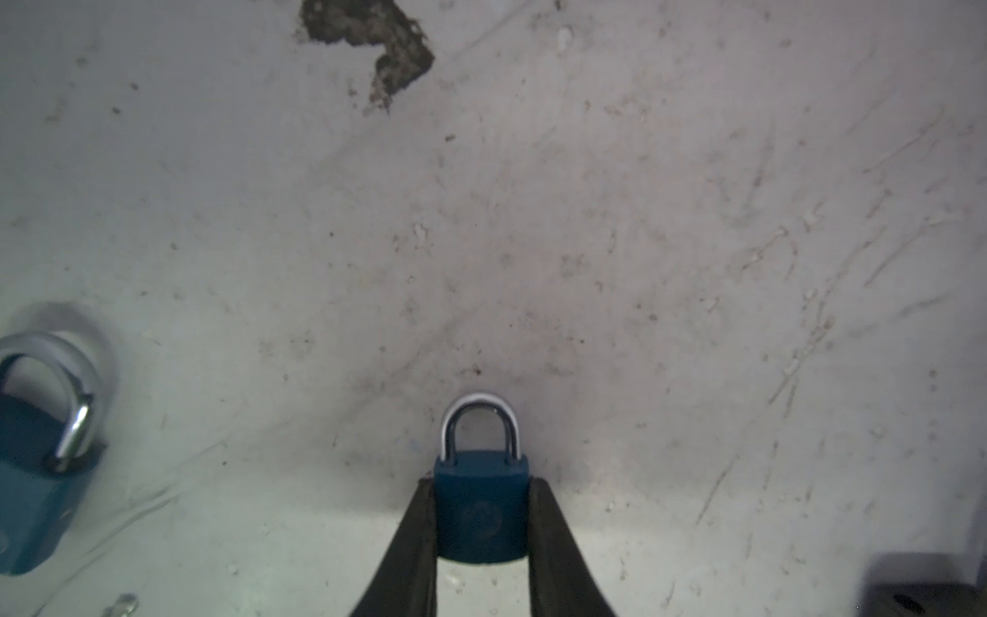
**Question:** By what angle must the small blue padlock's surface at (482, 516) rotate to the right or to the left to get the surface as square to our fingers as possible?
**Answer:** turn it 1° to the right

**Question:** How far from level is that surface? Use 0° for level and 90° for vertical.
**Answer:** 7°

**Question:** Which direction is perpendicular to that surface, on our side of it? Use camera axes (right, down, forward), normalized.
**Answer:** x=0.02, y=0.06, z=-1.00

